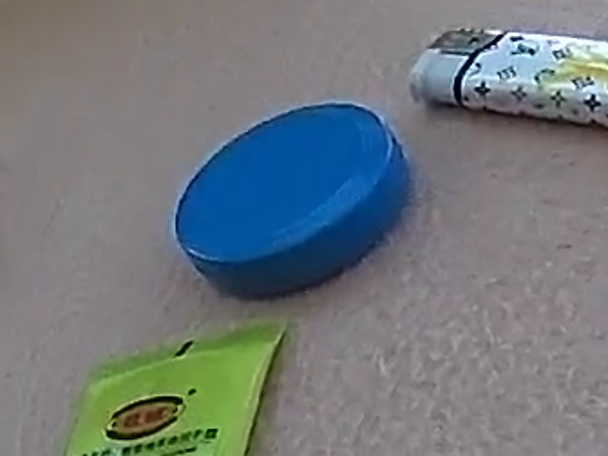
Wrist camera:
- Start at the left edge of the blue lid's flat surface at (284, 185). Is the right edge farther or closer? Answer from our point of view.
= closer
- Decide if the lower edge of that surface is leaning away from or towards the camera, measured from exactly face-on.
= towards the camera
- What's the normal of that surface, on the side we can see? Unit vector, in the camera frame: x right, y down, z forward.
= x=-0.42, y=-0.67, z=-0.61
